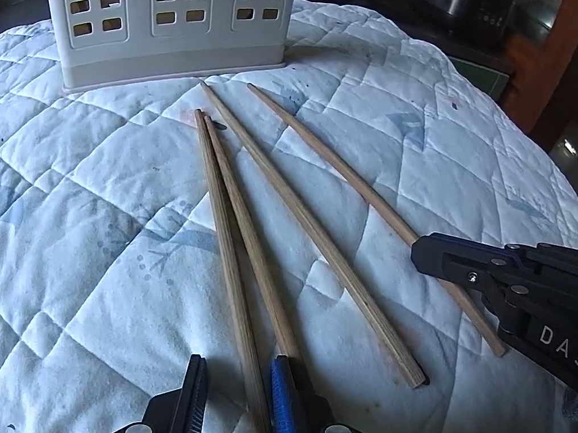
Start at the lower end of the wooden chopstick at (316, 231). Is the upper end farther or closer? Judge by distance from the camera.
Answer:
Farther.
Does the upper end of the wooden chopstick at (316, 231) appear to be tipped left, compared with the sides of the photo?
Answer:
Yes.
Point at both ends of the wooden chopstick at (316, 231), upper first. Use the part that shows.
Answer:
(200, 85) and (417, 387)
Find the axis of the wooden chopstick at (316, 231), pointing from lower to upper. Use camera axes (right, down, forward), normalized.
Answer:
x=-0.49, y=-0.70, z=0.53
